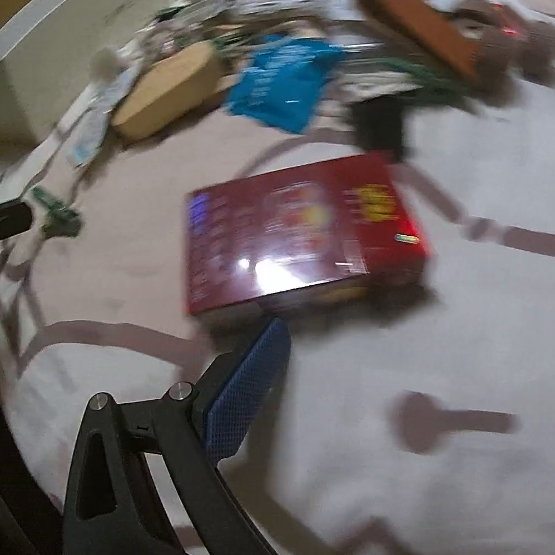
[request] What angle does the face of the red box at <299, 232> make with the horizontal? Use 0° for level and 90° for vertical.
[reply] 3 degrees.
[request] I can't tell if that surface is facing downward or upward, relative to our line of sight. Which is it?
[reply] Up.
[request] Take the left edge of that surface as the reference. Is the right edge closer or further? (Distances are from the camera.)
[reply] Closer.
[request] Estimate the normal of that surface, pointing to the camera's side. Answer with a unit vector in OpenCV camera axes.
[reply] x=-0.26, y=-0.41, z=-0.87
